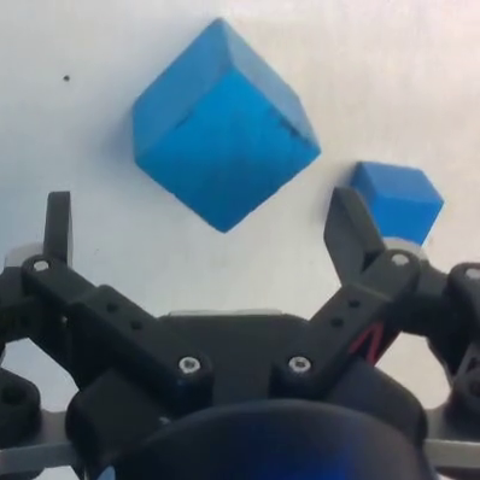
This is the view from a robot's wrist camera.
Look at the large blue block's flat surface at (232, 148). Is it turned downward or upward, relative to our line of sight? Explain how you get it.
Normal (right, down, forward): x=0.13, y=0.57, z=-0.81
Result: downward
